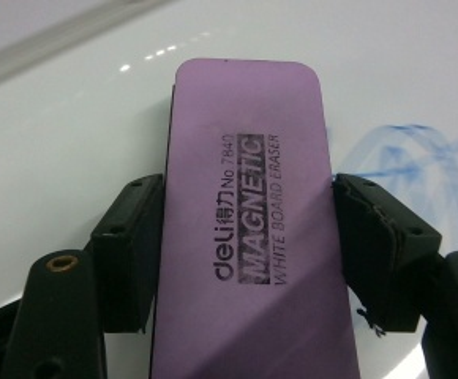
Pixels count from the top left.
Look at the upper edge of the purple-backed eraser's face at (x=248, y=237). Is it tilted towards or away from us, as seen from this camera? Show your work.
Normal (right, down, forward): x=0.09, y=-0.40, z=-0.91
Result: Away from us

